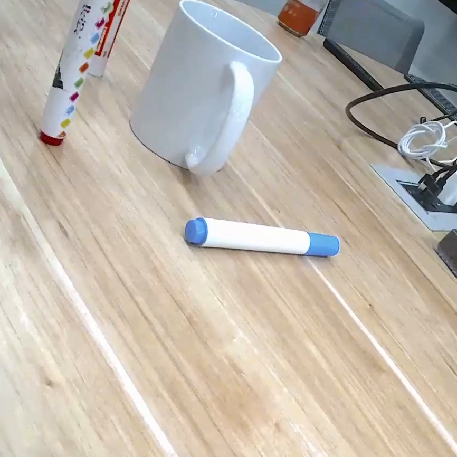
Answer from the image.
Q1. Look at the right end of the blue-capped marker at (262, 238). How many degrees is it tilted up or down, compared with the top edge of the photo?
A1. down by 7 degrees

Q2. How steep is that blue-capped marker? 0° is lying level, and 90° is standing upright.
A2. 0 degrees

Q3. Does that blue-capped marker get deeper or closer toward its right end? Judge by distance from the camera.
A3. deeper

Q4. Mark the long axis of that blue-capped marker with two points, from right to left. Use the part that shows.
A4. (339, 247) and (184, 229)

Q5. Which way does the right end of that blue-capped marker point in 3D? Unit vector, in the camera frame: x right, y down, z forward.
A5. (0.80, 0.09, 0.59)

